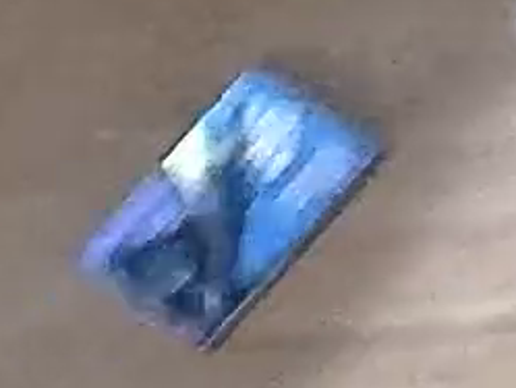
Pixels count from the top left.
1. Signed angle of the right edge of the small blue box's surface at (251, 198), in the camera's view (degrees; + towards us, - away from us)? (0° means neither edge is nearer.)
7
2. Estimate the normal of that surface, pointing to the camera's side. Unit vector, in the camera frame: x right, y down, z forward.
x=-0.11, y=-0.05, z=-0.99
